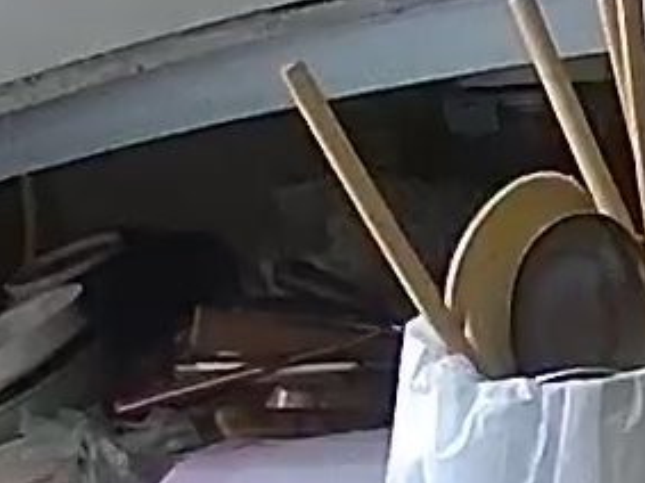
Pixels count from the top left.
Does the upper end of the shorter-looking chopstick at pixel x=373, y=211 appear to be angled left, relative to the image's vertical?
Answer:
Yes.
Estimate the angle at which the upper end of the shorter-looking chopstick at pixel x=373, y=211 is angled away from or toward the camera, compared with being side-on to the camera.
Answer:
1 deg away from the camera.
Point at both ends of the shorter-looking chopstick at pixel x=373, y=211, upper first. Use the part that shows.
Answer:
x=287, y=61 and x=463, y=360
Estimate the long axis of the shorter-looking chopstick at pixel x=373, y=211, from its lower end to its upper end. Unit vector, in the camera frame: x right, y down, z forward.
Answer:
[-0.54, -0.84, 0.02]
